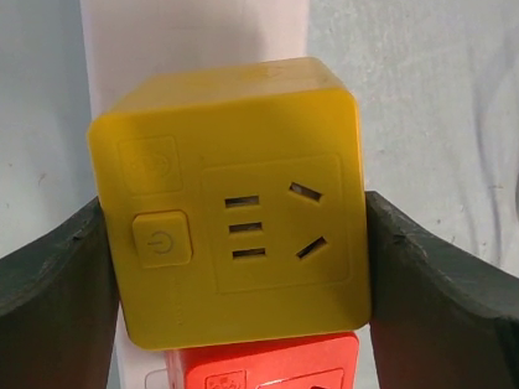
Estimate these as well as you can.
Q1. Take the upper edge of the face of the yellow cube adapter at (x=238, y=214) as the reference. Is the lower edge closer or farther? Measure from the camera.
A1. farther

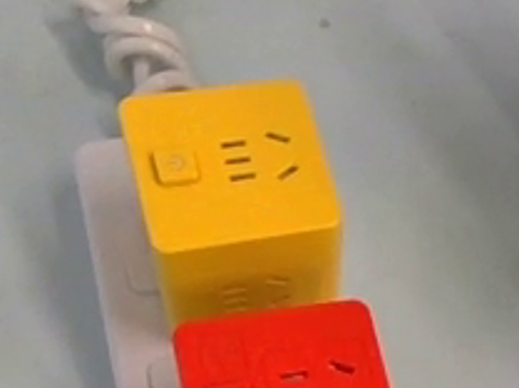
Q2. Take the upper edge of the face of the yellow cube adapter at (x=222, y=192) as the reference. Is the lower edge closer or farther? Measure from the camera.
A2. closer

